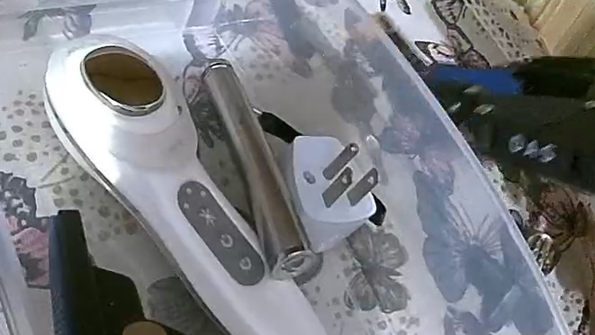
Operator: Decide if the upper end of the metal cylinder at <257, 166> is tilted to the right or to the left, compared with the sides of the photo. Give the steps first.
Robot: Ends: upper <214, 60>; lower <295, 274>
Result: left
